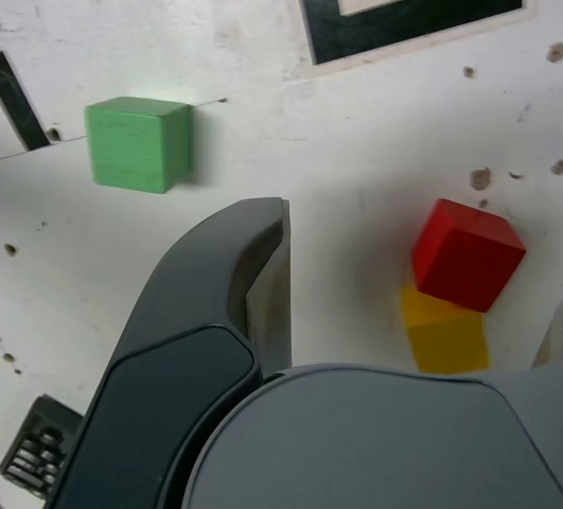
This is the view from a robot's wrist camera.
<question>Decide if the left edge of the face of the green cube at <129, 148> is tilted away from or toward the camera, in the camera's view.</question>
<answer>away</answer>
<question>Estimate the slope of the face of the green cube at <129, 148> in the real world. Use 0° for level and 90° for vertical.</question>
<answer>2 degrees</answer>
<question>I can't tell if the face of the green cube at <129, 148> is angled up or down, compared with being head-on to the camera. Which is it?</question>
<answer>down</answer>
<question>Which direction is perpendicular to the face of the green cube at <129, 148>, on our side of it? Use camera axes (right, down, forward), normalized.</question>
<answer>x=-0.15, y=0.45, z=-0.88</answer>
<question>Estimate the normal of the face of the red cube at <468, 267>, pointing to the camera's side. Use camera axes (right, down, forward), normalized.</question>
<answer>x=-0.21, y=0.44, z=-0.87</answer>
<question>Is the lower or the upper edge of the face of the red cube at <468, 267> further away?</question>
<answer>lower</answer>
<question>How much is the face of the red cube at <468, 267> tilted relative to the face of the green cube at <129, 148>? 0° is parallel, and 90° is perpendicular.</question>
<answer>3 degrees</answer>
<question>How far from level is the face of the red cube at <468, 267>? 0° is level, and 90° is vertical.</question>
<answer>2 degrees</answer>
